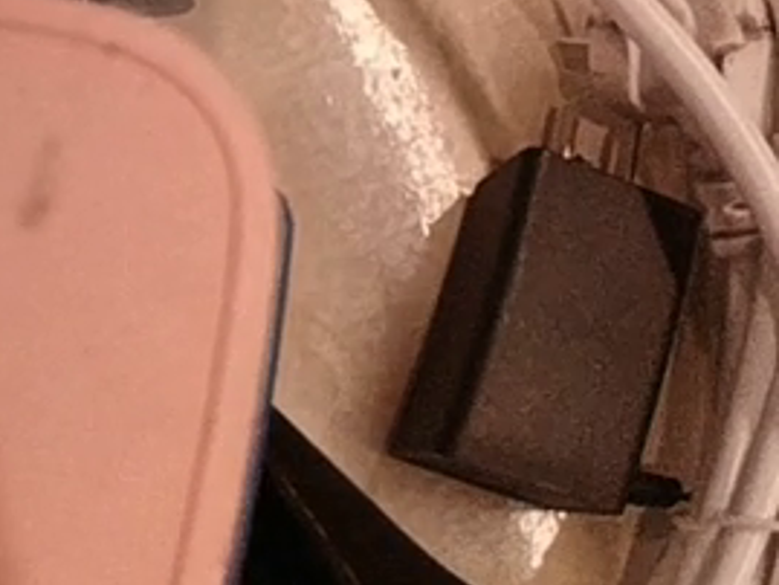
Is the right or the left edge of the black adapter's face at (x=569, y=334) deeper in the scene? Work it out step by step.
Normal (right, down, forward): [0.24, -0.18, -0.95]
Result: the right edge

